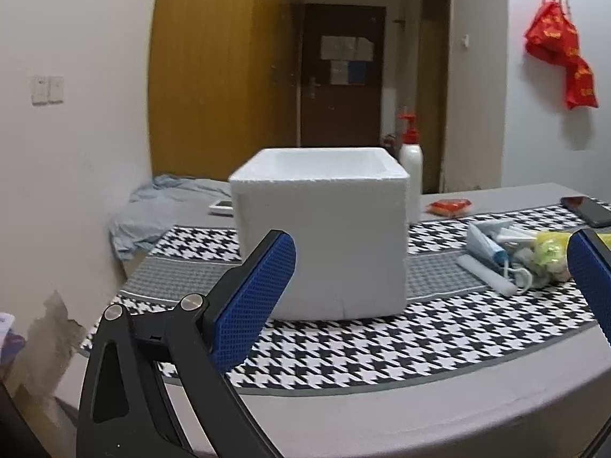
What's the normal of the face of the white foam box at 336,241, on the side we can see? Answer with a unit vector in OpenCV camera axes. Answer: (-0.07, 0.40, -0.92)
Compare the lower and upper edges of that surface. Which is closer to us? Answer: The upper edge.
